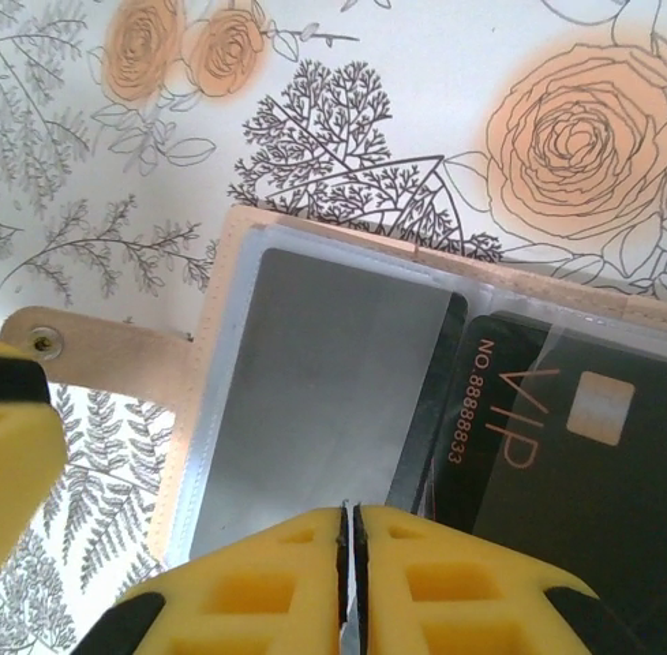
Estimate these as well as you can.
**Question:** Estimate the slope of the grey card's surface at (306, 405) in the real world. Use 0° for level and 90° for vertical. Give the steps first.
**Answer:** Normal (right, down, forward): (-0.58, -0.08, -0.81)
Up: (-0.53, -0.05, -0.85)
Result: 4 degrees

